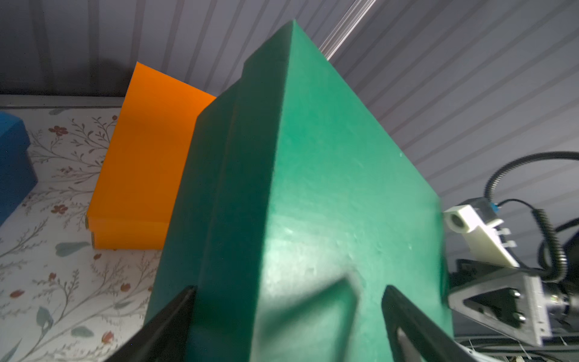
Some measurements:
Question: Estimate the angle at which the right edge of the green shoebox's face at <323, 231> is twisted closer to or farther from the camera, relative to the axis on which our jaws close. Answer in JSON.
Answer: {"direction": "farther", "degrees": 44}

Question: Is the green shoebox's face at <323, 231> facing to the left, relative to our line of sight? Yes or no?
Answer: No.

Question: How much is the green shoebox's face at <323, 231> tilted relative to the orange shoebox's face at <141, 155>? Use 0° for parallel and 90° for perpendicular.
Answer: 21 degrees.

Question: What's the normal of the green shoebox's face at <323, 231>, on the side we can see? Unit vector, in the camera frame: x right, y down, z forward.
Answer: [0.70, -0.12, -0.70]

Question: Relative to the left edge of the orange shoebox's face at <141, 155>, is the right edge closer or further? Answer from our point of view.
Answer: Further.

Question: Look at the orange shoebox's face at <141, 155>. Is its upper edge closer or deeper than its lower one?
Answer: Deeper.

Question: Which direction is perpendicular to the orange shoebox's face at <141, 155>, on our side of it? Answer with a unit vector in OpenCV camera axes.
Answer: [0.60, -0.47, -0.65]

